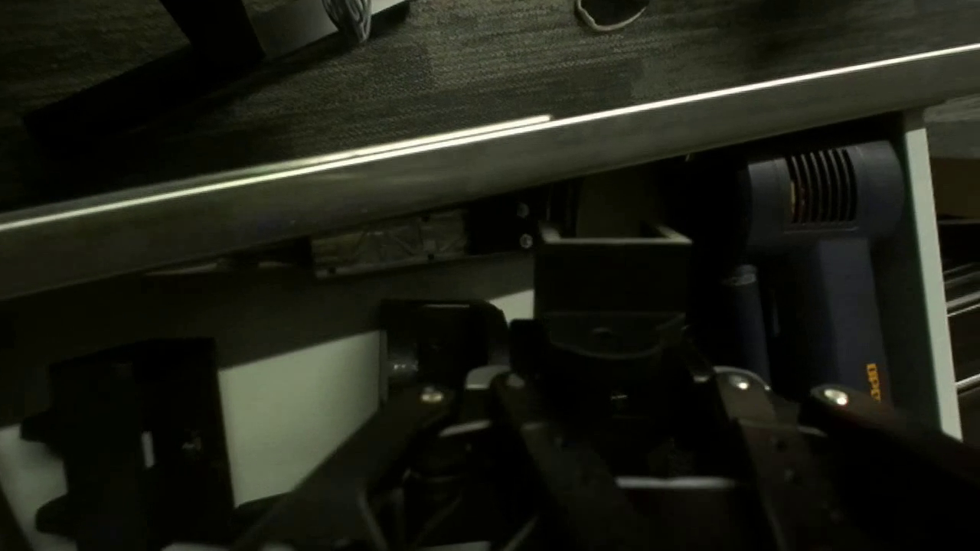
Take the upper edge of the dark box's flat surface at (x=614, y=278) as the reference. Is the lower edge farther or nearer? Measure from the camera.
farther
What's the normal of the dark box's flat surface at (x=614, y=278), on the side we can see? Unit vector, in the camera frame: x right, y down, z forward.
(-0.12, 0.18, -0.98)
